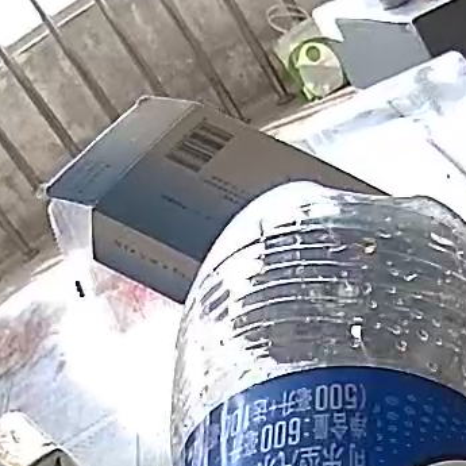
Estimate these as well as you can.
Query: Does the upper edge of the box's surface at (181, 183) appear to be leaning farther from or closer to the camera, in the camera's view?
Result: farther
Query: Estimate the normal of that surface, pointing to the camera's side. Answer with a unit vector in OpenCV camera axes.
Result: x=0.03, y=-0.62, z=-0.78
